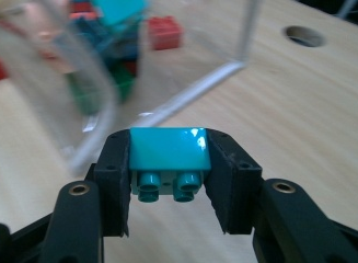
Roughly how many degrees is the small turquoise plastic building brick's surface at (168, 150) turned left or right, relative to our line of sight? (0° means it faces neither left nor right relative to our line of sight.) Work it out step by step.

Normal (right, down, forward): (0.12, -0.51, -0.85)
Result: 5 deg right

